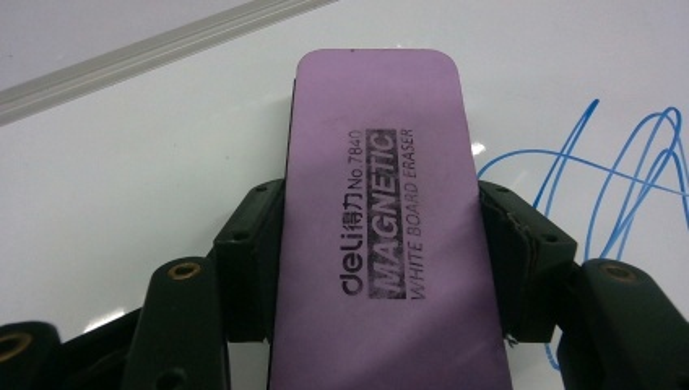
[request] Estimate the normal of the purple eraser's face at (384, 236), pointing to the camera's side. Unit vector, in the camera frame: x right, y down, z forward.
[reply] [0.01, -0.39, -0.92]
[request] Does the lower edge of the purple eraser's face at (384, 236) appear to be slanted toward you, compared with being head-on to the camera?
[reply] yes
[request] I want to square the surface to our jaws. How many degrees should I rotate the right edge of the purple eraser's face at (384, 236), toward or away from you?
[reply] 0 deg
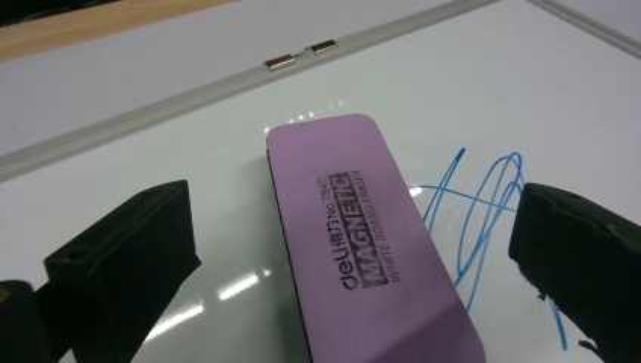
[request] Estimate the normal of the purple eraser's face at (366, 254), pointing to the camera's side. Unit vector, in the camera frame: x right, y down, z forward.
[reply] [0.02, -0.59, -0.81]
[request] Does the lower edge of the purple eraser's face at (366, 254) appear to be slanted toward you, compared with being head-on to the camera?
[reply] yes
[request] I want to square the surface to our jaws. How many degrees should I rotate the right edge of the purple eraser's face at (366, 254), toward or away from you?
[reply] turn it toward me by 1 deg
